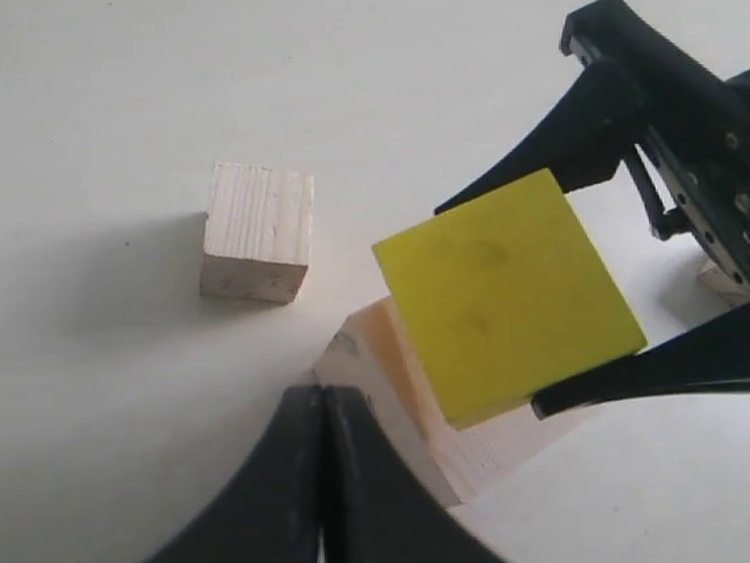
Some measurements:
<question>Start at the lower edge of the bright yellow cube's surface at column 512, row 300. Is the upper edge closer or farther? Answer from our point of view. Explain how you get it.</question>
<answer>Normal (right, down, forward): [-0.13, -0.22, -0.97]
Result: farther</answer>
